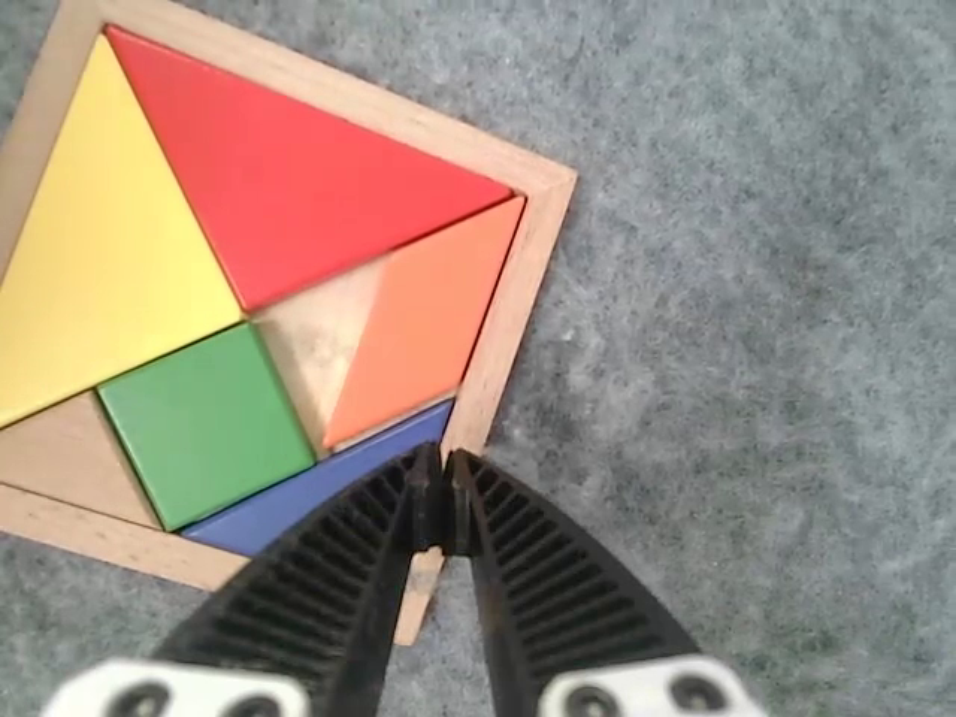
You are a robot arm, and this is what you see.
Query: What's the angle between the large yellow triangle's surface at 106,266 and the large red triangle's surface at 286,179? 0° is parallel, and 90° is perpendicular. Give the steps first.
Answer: Normal (right, down, forward): x=0.13, y=0.00, z=-0.99
Other normal: x=0.15, y=-0.01, z=-0.99
Result: 1°
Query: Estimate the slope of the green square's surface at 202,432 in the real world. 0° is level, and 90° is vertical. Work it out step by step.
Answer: Normal (right, down, forward): x=0.13, y=0.01, z=-0.99
Up: x=0.19, y=-0.01, z=-0.98
Result: 4°
